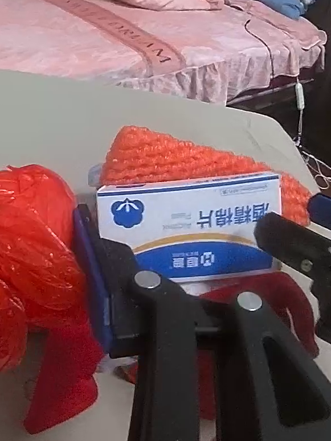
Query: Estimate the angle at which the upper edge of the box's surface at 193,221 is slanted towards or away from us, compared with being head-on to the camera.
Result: Towards by 16 degrees
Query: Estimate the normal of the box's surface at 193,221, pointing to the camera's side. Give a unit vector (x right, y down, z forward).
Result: (-0.05, 0.26, -0.96)
